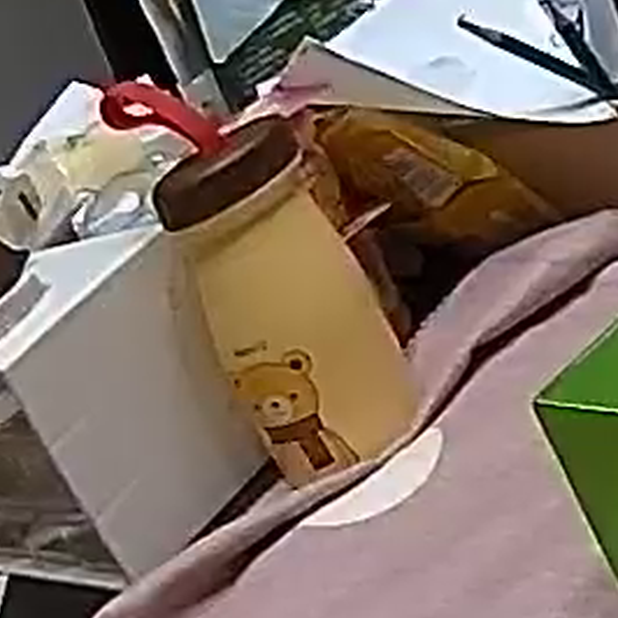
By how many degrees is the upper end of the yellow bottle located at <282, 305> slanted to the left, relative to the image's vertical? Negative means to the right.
23
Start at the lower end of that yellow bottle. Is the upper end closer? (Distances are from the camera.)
yes
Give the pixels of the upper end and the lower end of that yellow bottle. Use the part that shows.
<216, 140> and <356, 468>
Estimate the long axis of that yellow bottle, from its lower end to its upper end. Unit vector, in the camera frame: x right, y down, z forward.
[-0.42, -0.88, -0.22]
